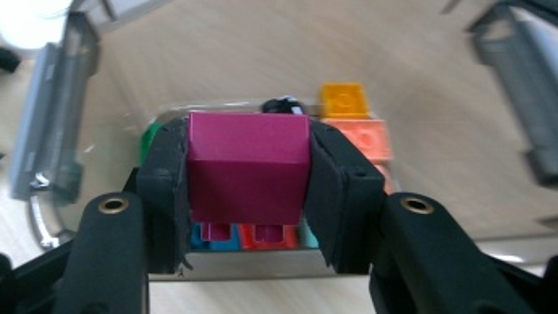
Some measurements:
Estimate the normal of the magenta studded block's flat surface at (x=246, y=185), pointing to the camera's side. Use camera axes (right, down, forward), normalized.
(0.12, 0.52, -0.85)
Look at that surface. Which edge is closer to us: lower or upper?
Upper
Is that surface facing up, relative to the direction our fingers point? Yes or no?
No
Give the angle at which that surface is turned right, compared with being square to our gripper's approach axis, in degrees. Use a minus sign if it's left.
-2
